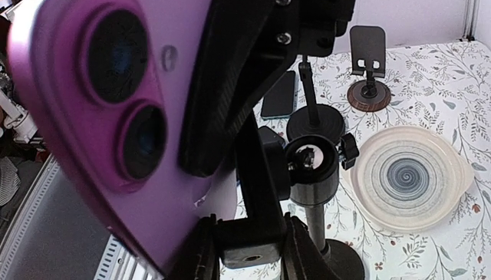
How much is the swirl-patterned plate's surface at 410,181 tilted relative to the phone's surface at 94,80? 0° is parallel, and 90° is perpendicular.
75 degrees

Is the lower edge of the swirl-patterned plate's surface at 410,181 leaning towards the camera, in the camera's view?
yes

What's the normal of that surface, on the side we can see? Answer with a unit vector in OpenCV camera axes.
[-0.30, -0.61, -0.73]

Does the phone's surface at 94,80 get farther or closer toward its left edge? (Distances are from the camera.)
closer

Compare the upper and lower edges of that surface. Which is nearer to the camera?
upper

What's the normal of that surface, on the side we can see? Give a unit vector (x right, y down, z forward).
[0.96, 0.18, -0.20]

